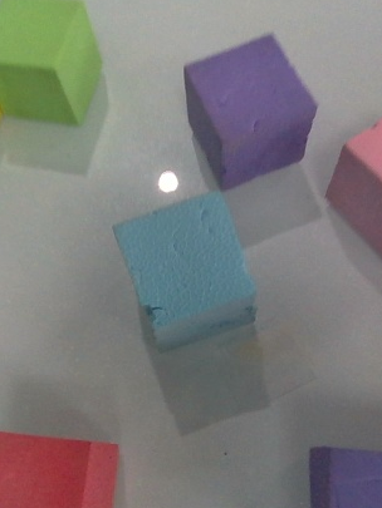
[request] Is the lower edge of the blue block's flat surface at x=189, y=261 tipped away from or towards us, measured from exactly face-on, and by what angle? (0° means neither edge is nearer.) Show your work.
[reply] Normal (right, down, forward): (-0.06, -0.36, -0.93)
Result: Towards us by 20 deg.
